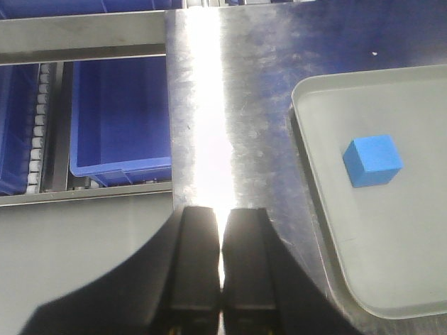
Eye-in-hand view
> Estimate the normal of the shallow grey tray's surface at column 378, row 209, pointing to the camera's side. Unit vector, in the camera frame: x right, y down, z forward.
[0.05, -0.47, -0.88]
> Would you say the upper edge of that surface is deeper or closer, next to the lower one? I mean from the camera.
deeper
